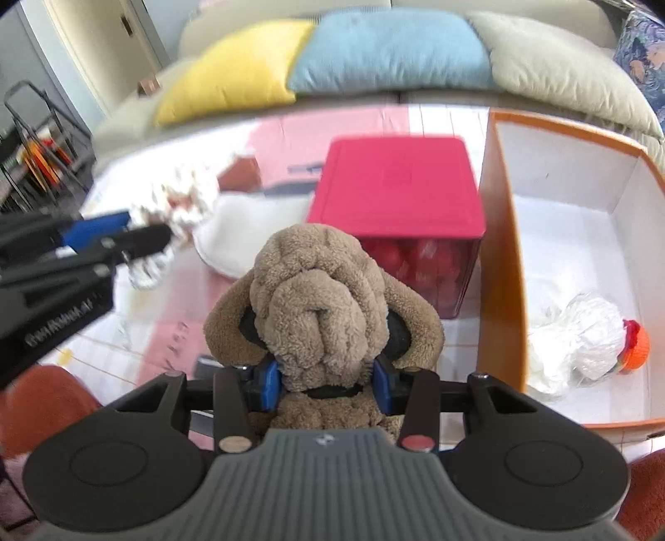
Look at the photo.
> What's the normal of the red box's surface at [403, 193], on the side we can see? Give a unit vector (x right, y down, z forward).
(-0.20, -0.54, -0.82)
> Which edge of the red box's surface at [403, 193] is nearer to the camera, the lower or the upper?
Lower
